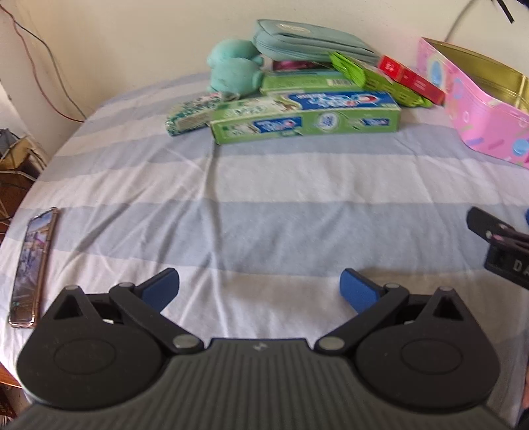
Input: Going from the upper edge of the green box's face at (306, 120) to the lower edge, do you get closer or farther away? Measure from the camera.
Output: Farther away.
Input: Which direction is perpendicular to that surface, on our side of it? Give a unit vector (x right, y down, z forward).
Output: [-0.04, 0.76, -0.65]
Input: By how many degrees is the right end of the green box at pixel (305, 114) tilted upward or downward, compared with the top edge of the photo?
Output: Up by 5 degrees.
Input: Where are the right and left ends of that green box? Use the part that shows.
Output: (400, 112) and (210, 127)
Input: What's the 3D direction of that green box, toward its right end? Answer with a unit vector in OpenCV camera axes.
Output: [0.99, -0.07, -0.14]
